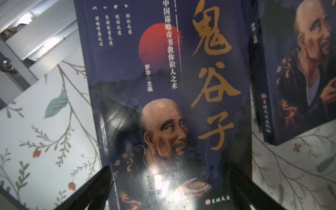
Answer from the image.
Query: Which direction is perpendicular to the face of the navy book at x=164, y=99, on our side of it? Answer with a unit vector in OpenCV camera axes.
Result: x=0.10, y=0.10, z=-0.99
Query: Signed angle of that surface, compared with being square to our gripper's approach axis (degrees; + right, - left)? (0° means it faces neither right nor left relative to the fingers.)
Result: 6
